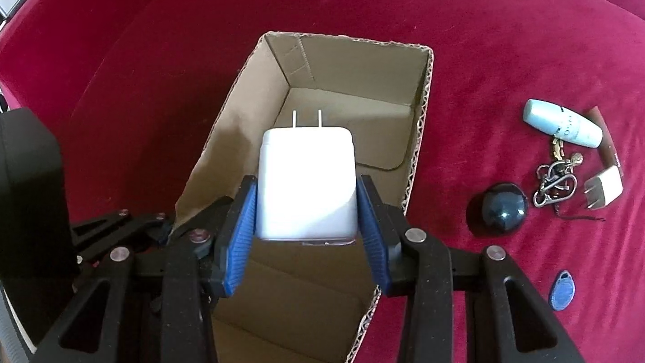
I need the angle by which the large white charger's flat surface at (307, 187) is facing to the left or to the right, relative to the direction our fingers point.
left by 4°
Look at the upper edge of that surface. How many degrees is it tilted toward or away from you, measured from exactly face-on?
away by 10°
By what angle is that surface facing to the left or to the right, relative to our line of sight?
left by 3°
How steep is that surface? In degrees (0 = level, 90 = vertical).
11°
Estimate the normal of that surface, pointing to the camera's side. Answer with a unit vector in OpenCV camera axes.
(0.00, -0.20, -0.98)
